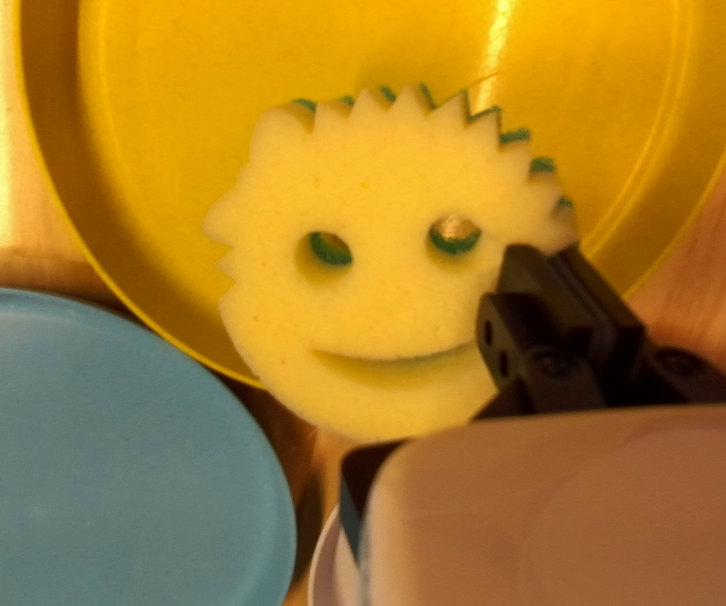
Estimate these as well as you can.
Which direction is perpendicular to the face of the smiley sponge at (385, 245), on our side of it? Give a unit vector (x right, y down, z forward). x=-0.02, y=0.35, z=-0.94
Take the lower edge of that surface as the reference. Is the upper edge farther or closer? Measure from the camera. Closer.
